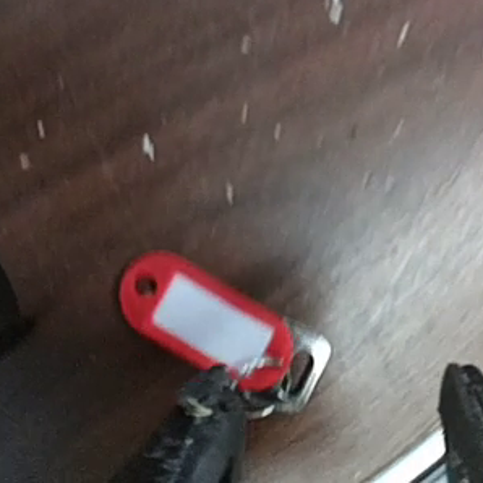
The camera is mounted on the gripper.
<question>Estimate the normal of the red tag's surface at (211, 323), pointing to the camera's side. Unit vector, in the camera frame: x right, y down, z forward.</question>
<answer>x=0.08, y=0.06, z=-1.00</answer>
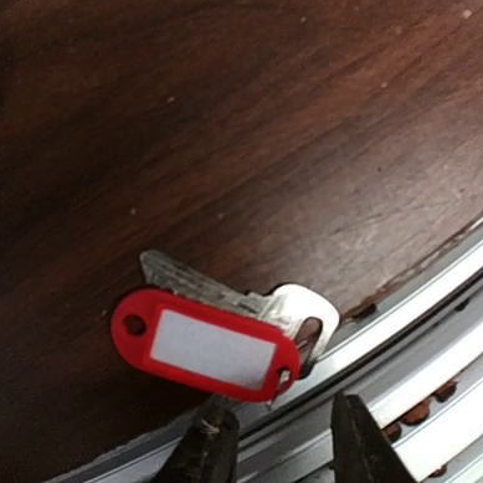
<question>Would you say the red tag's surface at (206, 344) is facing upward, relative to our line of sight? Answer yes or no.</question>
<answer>no</answer>
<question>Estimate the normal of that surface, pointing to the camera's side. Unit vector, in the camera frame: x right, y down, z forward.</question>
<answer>x=0.04, y=0.09, z=-1.00</answer>
